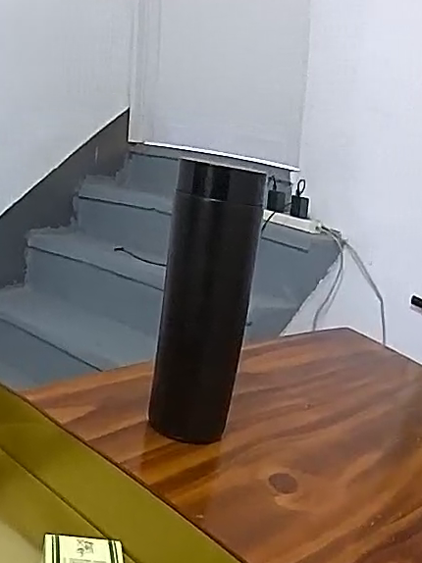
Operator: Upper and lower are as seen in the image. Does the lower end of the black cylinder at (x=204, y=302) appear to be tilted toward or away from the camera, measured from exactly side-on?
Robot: Away
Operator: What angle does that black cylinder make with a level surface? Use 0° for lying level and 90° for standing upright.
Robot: 88°
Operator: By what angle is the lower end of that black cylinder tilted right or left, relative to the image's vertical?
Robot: 7° left
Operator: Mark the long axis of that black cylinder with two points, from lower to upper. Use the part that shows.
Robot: (x=185, y=441) and (x=217, y=164)
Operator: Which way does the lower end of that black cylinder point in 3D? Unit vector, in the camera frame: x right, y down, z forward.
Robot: [-0.14, 0.97, 0.20]
